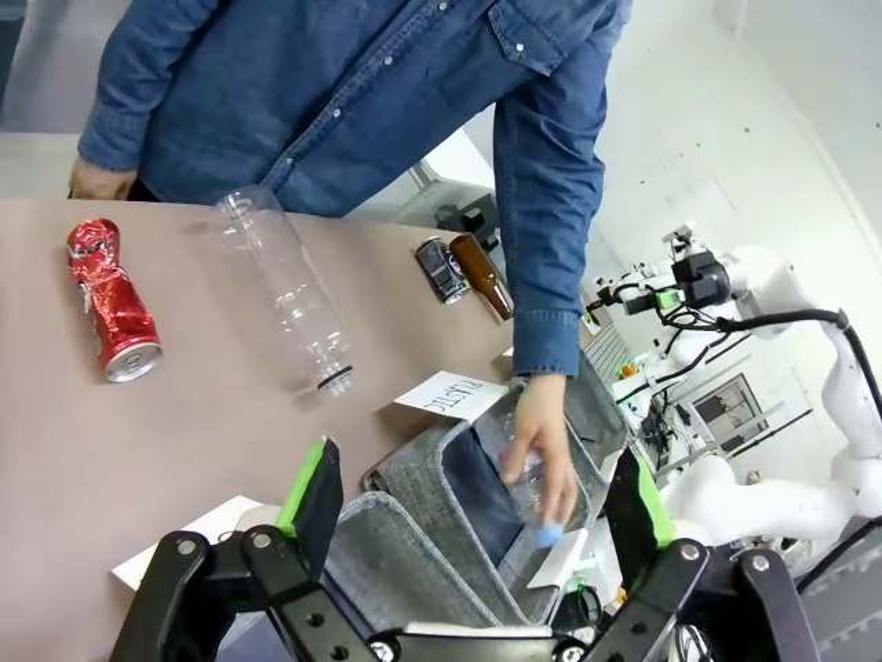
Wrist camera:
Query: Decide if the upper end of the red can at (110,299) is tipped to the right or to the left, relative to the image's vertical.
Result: Left
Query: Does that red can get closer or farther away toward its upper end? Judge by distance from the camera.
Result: Farther away
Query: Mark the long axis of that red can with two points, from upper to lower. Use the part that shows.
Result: (80,223) and (145,373)
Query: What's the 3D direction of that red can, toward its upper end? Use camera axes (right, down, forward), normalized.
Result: (-0.57, -0.82, 0.09)
